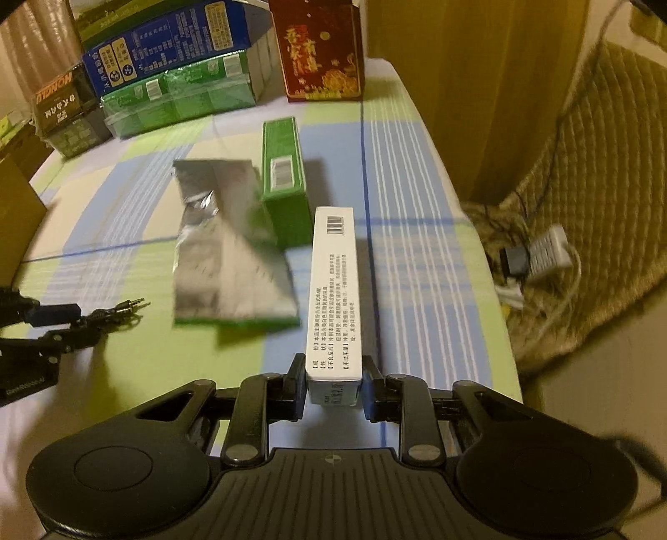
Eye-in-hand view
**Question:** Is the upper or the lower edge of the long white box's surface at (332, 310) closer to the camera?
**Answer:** The lower edge

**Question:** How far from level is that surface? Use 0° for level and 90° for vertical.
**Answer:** 9°

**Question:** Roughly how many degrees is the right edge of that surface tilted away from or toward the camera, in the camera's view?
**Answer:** 2° toward the camera

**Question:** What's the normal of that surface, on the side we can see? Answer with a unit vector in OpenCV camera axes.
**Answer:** (-0.02, -0.68, -0.73)

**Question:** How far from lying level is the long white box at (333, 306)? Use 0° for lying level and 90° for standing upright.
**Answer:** 8°

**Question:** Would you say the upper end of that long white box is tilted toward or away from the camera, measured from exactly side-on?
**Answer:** Away from the camera

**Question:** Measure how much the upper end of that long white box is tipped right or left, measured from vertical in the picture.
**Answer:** 1° right

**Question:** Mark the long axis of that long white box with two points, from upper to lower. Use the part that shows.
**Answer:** (335, 206) and (332, 406)

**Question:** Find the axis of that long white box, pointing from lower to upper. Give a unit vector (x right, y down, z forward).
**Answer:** (0.01, -0.73, 0.68)

